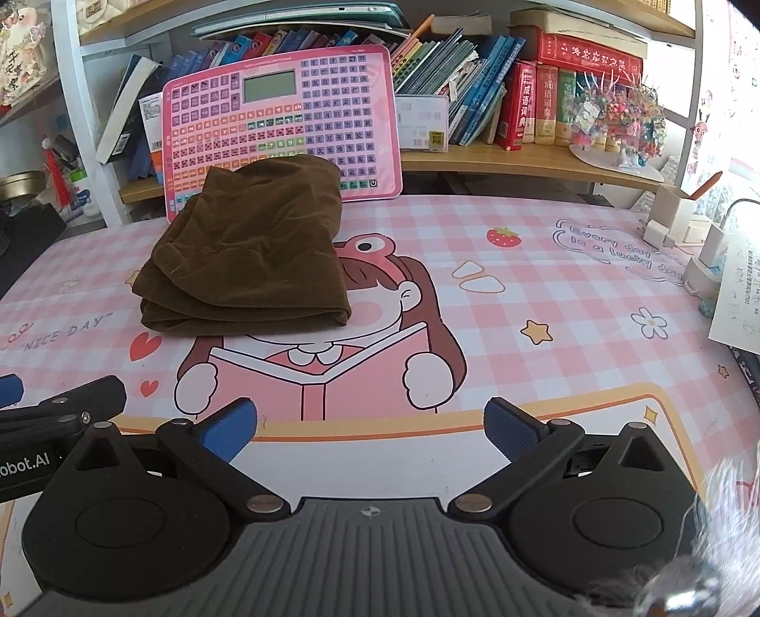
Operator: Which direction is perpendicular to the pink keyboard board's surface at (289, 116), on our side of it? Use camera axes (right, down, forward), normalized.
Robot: x=0.08, y=0.26, z=-0.96
